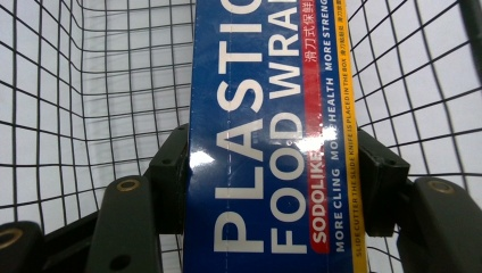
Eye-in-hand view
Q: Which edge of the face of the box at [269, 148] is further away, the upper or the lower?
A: upper
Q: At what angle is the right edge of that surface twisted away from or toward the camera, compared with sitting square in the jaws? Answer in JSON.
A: {"direction": "none", "degrees": 0}
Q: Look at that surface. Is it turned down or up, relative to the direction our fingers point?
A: up
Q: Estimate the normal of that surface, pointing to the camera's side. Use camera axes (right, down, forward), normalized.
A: [-0.01, -0.21, -0.98]
